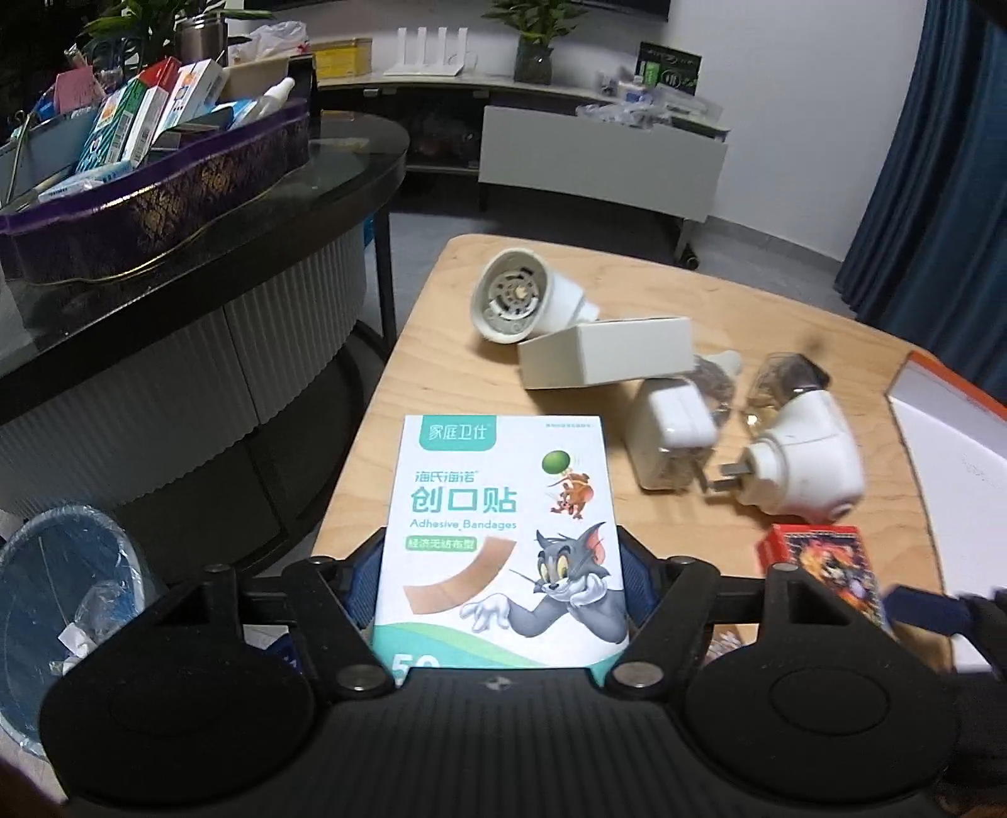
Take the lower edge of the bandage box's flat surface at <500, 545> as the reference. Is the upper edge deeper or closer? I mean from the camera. deeper
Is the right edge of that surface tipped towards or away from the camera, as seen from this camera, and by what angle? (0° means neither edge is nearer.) 0 degrees
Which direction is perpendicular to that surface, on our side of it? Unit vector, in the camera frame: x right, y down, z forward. x=0.01, y=-0.69, z=-0.72
